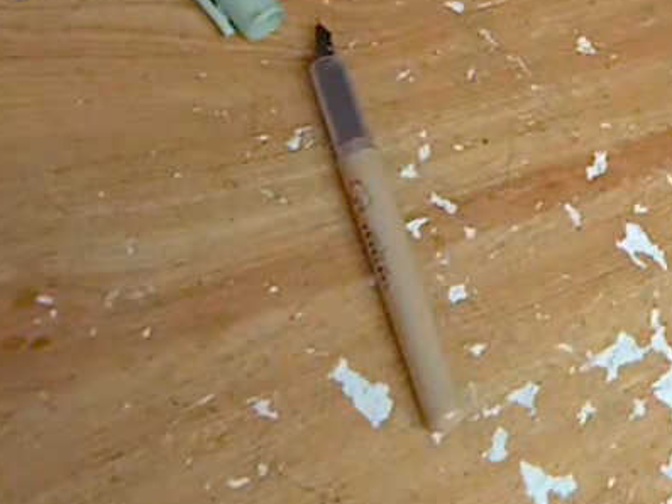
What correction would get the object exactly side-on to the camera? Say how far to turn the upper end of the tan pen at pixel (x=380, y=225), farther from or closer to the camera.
turn it closer to the camera by 20°
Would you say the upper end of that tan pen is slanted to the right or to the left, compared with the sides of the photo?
left
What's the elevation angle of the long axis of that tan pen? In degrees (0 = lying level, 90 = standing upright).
1°
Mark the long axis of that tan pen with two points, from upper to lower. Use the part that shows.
(x=314, y=28) and (x=447, y=422)
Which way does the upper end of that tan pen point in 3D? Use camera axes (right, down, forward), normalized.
x=-0.31, y=-0.89, z=0.33
